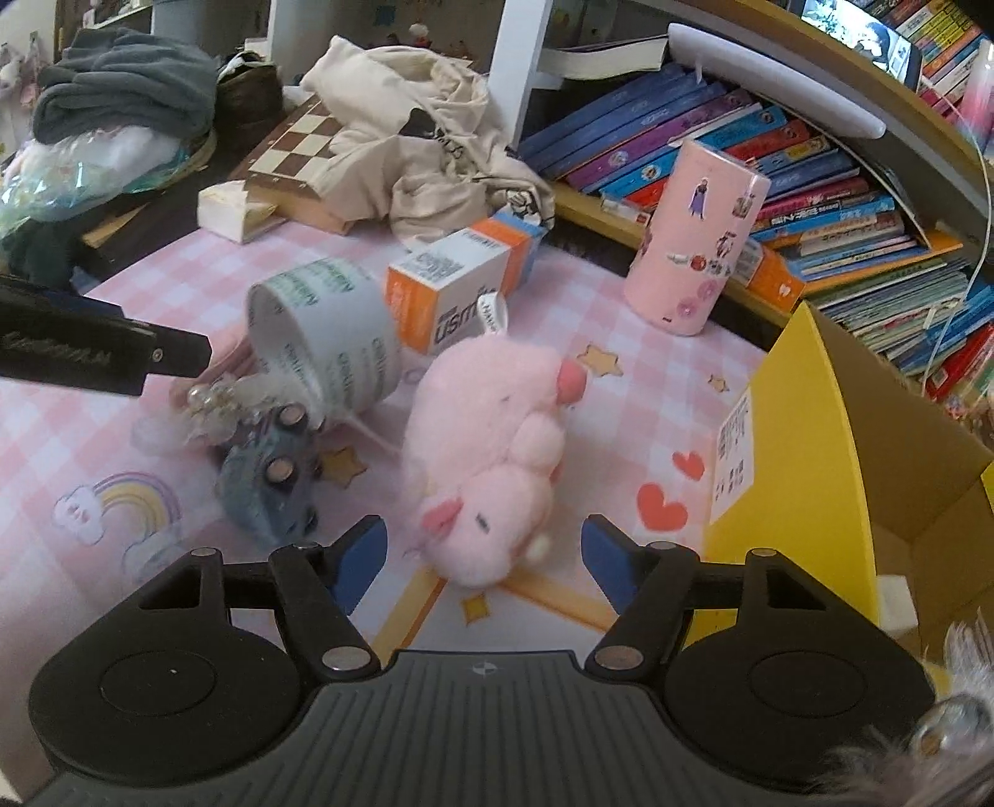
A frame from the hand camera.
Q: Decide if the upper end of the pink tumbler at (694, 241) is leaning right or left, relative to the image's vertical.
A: right
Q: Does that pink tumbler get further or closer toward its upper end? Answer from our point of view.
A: closer
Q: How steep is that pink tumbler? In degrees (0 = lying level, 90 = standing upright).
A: 88 degrees
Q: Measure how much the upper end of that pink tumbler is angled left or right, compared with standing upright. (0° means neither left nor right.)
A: 1 degree left
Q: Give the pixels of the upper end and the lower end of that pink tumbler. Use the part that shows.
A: (728, 155) and (655, 326)
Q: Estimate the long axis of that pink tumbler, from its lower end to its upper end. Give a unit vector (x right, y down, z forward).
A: [0.21, -0.71, -0.67]
